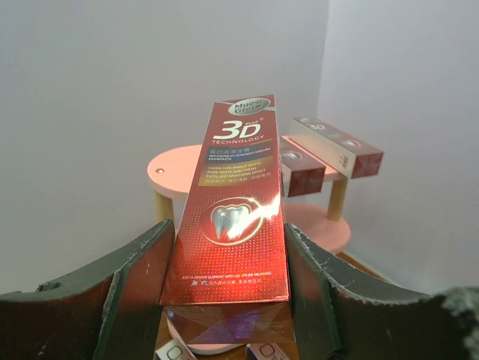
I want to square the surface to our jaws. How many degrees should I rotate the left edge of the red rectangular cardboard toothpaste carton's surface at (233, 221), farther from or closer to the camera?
turn it 10° closer to the camera

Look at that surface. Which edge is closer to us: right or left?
the right edge

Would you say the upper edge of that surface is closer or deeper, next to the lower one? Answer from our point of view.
deeper

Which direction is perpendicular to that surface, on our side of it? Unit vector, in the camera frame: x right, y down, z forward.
x=-0.17, y=-0.74, z=-0.65

